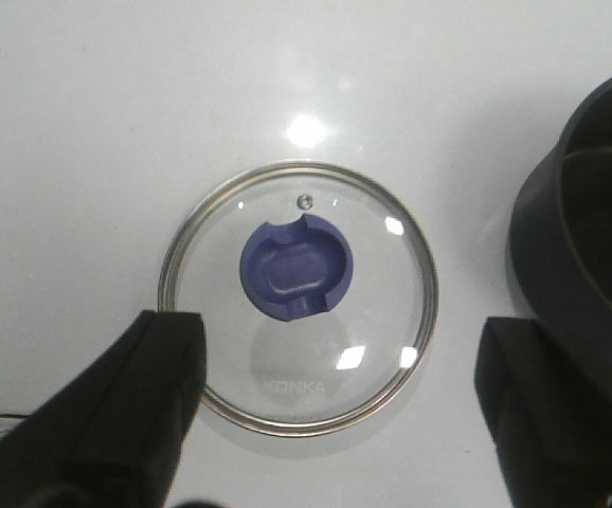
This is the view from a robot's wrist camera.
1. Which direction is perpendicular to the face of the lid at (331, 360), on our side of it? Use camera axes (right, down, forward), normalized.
x=-0.01, y=-0.31, z=-0.95
